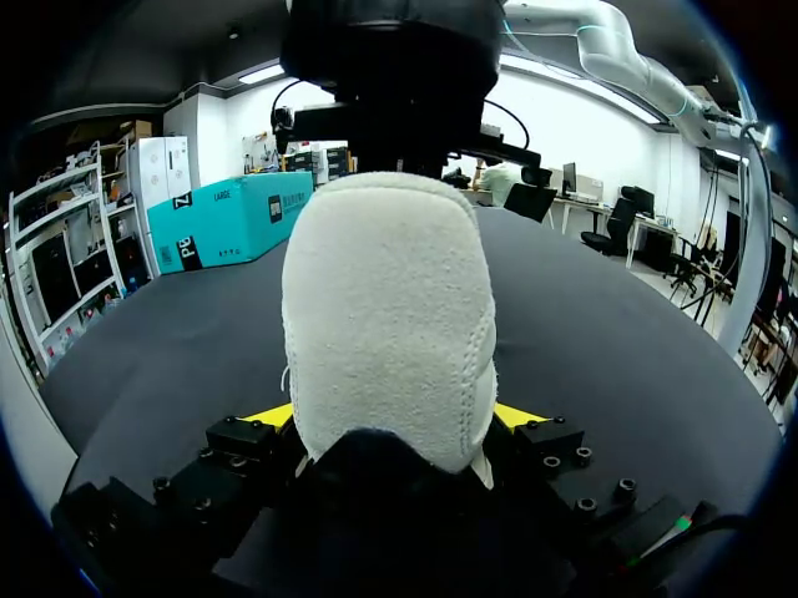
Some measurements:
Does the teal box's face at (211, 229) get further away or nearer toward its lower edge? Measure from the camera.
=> further away
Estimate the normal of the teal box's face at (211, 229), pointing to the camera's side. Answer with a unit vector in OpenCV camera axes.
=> (0.02, 0.47, -0.88)
